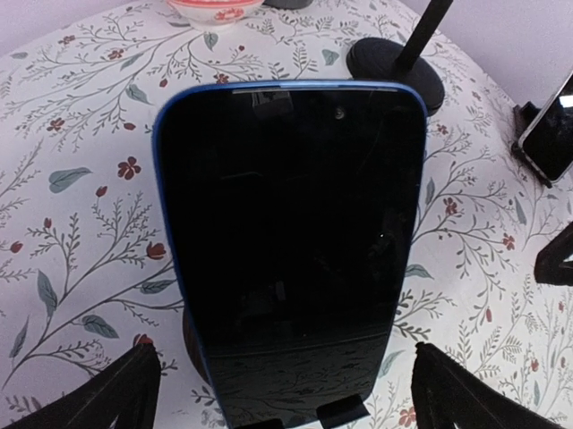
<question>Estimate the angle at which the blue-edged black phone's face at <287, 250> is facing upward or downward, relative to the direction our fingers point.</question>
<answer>up by 1 degree</answer>
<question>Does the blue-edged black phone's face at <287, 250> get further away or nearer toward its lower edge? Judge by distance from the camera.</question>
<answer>further away</answer>
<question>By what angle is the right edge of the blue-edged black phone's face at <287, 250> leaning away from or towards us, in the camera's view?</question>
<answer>away by 21 degrees</answer>
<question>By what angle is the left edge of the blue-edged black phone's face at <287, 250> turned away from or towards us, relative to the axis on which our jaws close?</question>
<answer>towards by 18 degrees</answer>
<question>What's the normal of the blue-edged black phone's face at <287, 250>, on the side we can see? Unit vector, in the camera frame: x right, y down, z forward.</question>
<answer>x=0.31, y=0.40, z=-0.86</answer>
